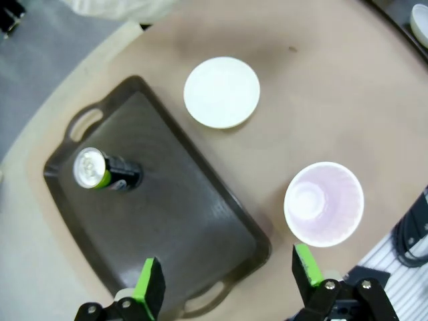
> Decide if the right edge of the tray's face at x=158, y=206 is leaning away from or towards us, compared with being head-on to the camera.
Towards
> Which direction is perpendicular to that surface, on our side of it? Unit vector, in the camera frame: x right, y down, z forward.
[-0.14, -0.13, -0.98]
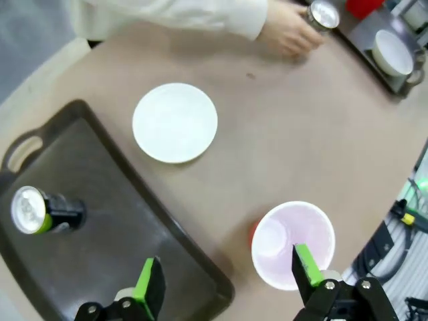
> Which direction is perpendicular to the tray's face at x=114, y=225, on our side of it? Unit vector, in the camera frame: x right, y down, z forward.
[0.09, -0.22, -0.97]
